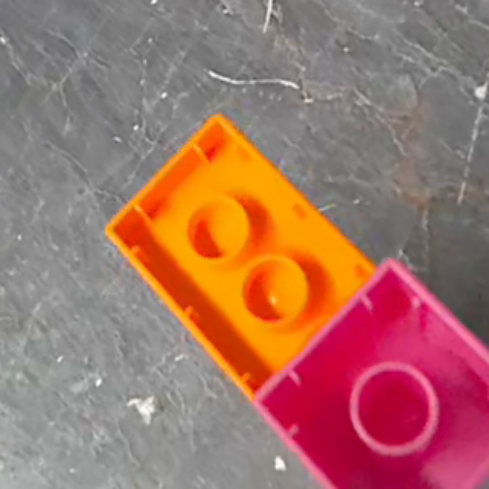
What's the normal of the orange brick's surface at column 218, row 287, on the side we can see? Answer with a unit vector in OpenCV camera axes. [-0.25, -0.29, -0.93]
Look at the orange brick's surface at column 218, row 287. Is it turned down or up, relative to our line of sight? Up
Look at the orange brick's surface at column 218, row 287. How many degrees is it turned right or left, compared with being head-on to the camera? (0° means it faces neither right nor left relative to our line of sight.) Left by 16°
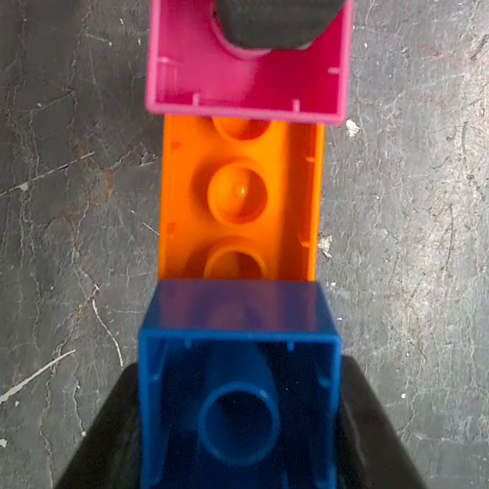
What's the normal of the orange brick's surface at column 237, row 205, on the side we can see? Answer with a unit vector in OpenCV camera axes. [-0.03, 0.34, -0.94]
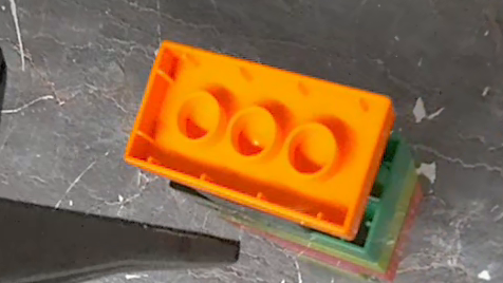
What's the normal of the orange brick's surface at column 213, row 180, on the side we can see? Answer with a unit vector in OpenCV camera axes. [-0.29, -0.23, -0.93]
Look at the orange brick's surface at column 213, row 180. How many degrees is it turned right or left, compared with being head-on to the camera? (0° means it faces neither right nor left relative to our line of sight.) Left by 20°
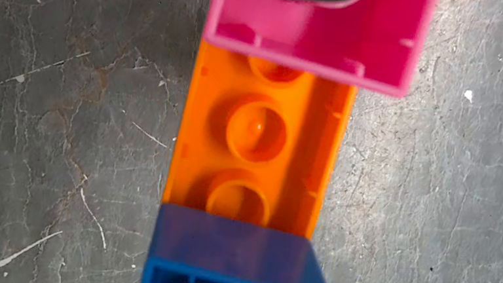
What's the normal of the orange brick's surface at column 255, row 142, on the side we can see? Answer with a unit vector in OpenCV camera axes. [0.07, 0.34, -0.94]
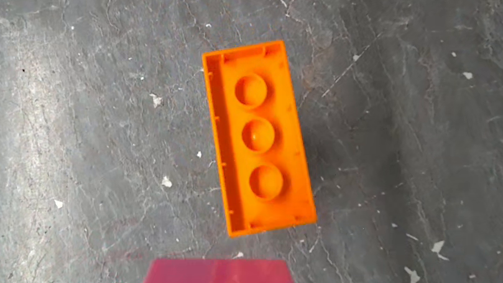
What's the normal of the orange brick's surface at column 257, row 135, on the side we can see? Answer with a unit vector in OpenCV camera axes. [0.02, -0.11, -0.99]
